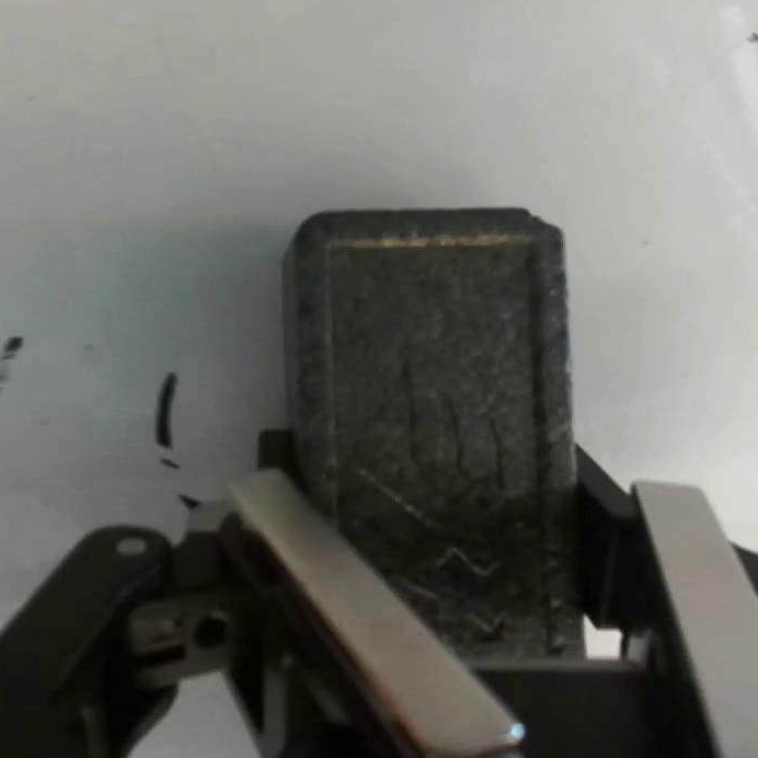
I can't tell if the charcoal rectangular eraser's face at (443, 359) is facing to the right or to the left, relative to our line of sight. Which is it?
To the right.
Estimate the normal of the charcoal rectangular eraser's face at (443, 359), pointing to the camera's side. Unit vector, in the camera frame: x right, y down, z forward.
x=0.18, y=-0.06, z=-0.98
